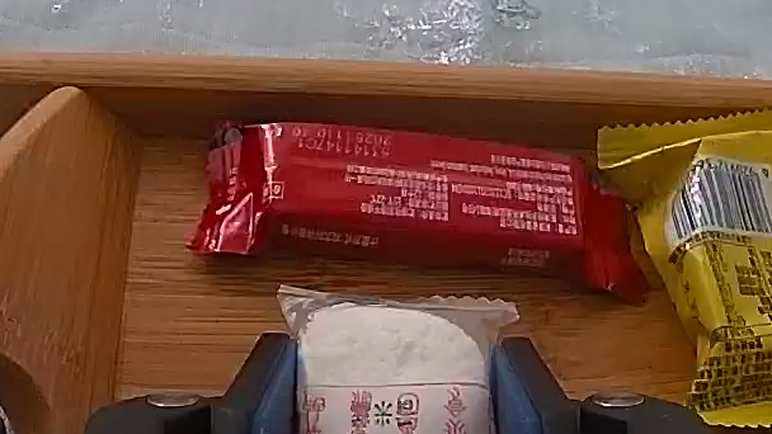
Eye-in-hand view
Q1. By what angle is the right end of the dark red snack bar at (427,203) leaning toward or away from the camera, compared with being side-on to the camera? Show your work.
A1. Ends: right (653,229); left (200,173)
Axis, left to right (right, down, forward): x=0.99, y=0.12, z=0.05
Result: 6 degrees away

